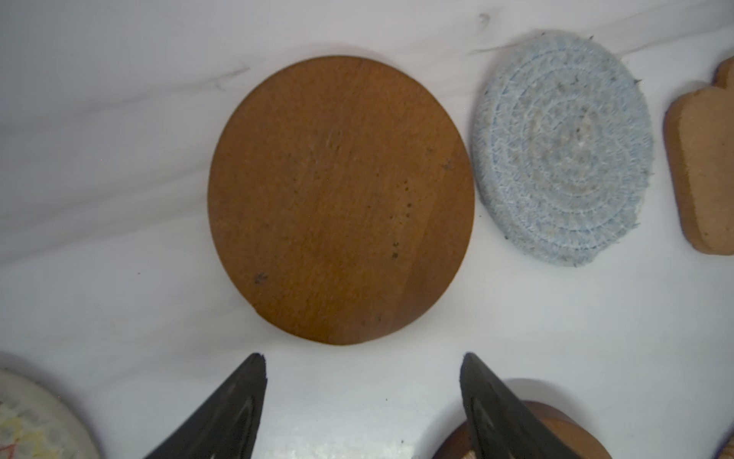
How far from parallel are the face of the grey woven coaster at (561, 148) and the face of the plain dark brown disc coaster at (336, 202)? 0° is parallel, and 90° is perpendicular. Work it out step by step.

Normal (right, down, forward): x=0.19, y=0.02, z=-0.98
Other normal: x=0.19, y=0.04, z=-0.98
Result: 1 degree

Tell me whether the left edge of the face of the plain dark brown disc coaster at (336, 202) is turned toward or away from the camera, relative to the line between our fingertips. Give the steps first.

Normal (right, down, forward): x=0.19, y=0.04, z=-0.98
Line between the fingertips: x=1.00, y=0.00, z=0.01
Result: toward

